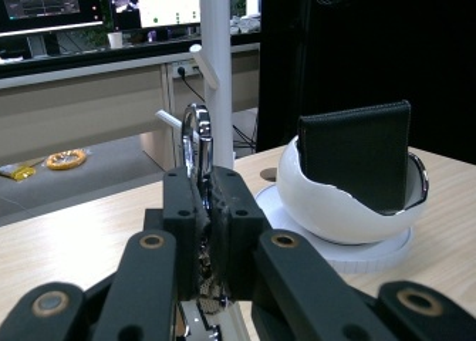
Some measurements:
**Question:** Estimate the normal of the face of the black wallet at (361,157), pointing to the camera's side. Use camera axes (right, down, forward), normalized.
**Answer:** x=0.15, y=0.29, z=-0.94

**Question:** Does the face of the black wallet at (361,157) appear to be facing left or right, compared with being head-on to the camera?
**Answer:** right

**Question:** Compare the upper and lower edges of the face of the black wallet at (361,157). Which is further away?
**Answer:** lower

